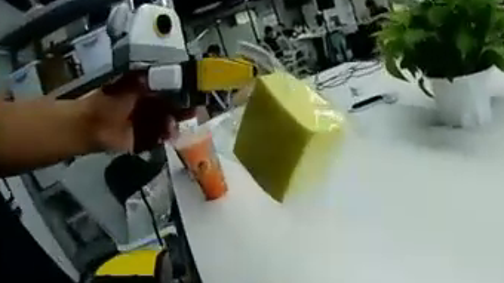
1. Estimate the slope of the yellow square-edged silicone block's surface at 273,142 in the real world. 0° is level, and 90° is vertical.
75°
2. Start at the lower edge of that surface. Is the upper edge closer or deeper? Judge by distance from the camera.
closer
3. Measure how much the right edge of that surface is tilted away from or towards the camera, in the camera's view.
49° towards
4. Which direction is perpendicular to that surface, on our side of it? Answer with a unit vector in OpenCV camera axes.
x=-0.78, y=0.22, z=-0.59
